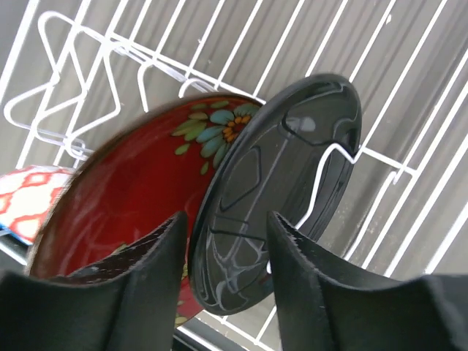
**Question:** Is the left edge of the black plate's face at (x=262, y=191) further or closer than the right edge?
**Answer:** closer

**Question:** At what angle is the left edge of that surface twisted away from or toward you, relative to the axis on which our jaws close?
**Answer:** toward me by 40 deg

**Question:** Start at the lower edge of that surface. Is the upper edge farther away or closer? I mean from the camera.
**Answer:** closer

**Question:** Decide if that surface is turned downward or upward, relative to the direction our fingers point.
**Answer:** upward

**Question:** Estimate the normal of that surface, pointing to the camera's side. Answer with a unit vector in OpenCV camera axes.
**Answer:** [0.65, 0.37, -0.66]

